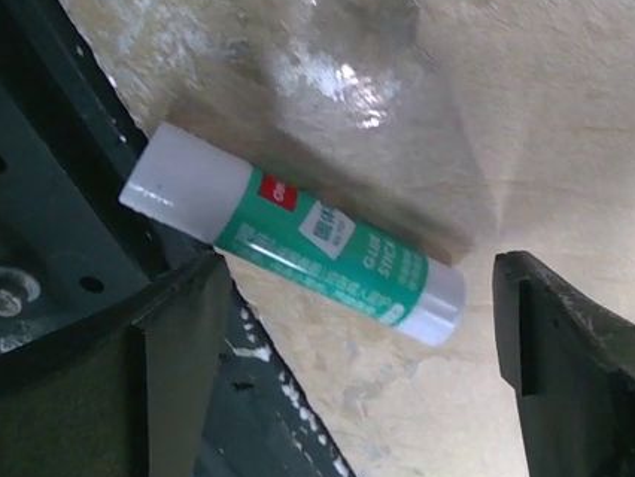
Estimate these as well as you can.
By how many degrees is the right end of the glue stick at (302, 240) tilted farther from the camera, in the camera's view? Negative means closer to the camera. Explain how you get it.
Ends: right (460, 316); left (139, 161)
Axis, left to right (right, down, forward): x=0.87, y=0.43, z=0.25
Result: 15
